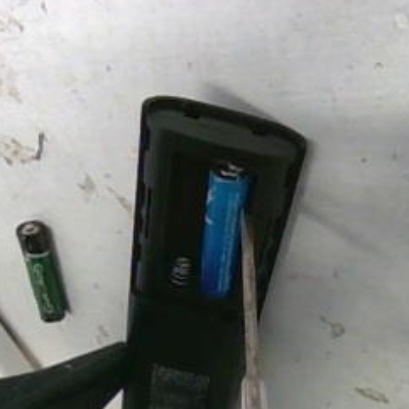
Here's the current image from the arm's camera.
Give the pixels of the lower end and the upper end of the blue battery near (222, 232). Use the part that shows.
(214, 298) and (230, 164)

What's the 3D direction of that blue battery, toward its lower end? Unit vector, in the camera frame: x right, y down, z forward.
x=-0.09, y=0.83, z=0.55

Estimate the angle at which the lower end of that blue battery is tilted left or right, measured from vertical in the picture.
7 deg left.

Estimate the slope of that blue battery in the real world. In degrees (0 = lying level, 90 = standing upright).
5 deg.

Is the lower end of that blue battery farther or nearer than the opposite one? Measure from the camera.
Farther.

